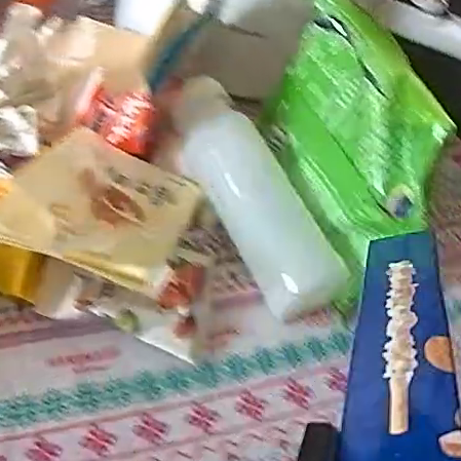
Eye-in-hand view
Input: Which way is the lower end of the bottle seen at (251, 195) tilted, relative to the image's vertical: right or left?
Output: right
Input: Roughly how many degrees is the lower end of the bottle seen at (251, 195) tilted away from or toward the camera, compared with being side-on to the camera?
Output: toward by 26 deg
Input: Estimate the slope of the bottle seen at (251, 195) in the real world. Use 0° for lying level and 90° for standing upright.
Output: 11 deg
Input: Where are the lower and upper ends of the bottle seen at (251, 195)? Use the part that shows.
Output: (322, 307) and (183, 83)
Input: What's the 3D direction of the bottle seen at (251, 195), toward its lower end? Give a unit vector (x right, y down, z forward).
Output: [0.48, 0.78, -0.40]
